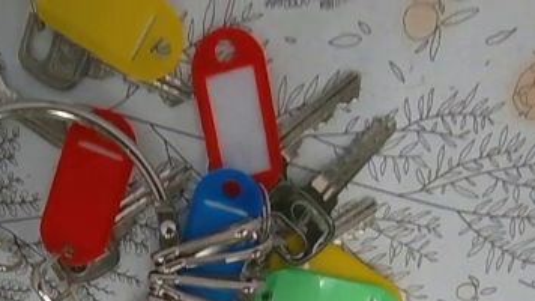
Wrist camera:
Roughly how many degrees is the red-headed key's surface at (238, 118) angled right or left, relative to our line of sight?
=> Right by 2 deg
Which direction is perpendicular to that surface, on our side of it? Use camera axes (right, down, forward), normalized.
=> [0.09, 0.03, -1.00]
